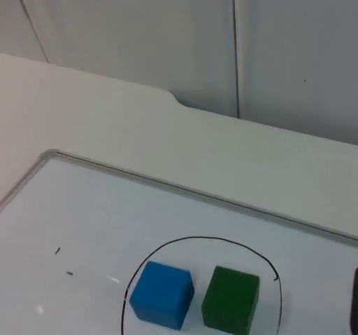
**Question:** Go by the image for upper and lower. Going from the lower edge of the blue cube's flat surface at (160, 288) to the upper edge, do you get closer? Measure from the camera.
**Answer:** no

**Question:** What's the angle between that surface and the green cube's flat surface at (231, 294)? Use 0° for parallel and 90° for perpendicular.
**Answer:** 2°

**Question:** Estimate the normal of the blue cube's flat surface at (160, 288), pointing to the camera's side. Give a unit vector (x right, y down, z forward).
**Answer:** [-0.08, -0.65, -0.75]

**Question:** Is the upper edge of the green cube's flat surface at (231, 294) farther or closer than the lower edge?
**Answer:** farther

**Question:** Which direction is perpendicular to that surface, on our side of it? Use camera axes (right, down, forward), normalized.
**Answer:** [-0.11, -0.66, -0.74]

